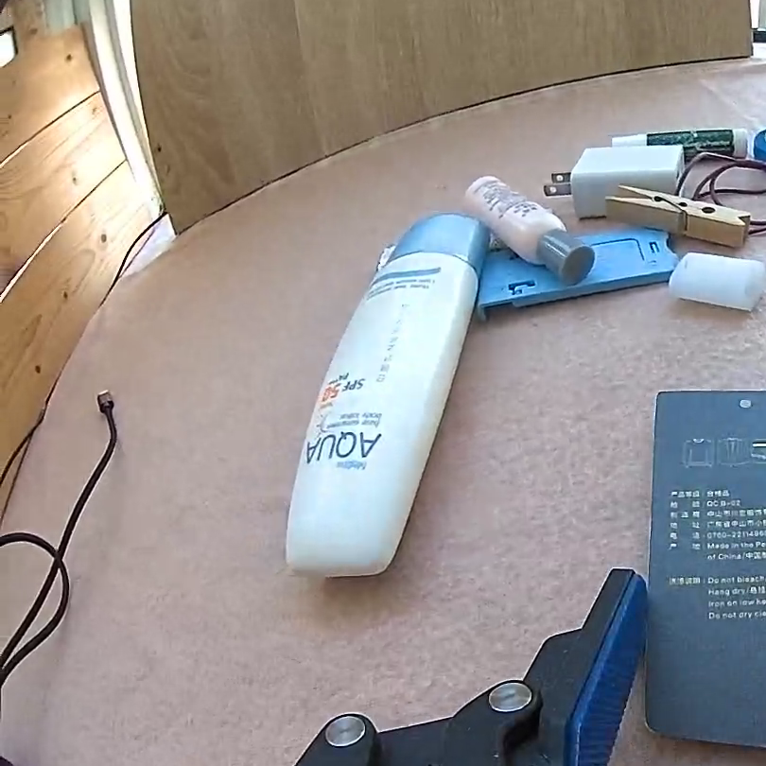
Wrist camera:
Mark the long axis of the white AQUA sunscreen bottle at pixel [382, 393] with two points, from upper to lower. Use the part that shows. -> [459, 211] and [331, 584]
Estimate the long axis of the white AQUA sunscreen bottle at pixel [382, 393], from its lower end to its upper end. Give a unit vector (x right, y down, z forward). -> x=0.28, y=-0.75, z=0.60
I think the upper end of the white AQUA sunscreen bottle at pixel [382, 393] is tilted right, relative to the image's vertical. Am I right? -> Yes
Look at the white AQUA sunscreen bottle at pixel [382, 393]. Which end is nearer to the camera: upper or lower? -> The lower end
